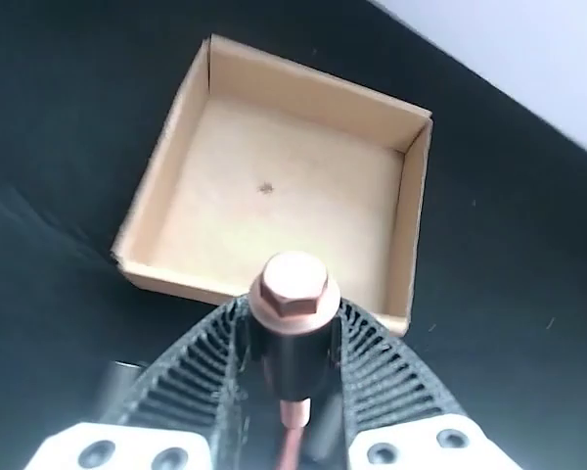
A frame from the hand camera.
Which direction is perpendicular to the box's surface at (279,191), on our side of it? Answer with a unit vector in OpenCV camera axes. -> [0.17, -0.34, -0.93]
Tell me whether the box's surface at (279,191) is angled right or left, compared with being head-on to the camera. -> Right.
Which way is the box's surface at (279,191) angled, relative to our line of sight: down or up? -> Up.
